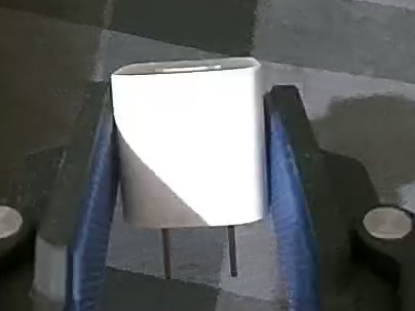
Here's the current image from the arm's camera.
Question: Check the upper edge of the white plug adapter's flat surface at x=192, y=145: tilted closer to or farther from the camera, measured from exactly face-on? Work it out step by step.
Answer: Normal (right, down, forward): [-0.08, 0.26, -0.96]
Result: closer

